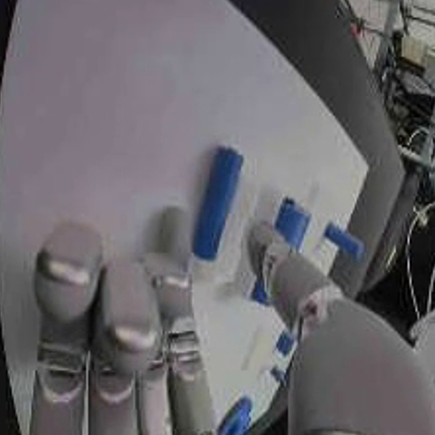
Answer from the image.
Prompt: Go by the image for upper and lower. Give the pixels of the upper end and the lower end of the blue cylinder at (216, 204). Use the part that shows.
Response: (231, 149) and (201, 258)

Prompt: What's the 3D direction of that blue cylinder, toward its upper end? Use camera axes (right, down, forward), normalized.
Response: (0.33, -0.93, -0.18)

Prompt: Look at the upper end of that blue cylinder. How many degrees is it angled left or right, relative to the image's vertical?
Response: right by 16°

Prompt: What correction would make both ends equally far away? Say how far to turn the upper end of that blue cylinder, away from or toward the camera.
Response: turn it away from the camera by 8°

